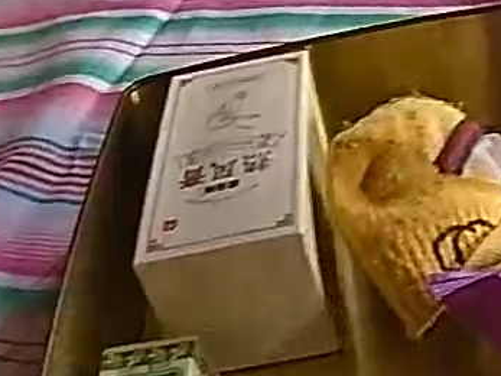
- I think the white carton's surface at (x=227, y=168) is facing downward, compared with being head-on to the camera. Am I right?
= No.
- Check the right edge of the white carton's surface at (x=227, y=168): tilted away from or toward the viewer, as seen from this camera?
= Toward.
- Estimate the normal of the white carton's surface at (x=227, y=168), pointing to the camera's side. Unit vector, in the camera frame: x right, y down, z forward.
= [-0.27, -0.74, -0.61]
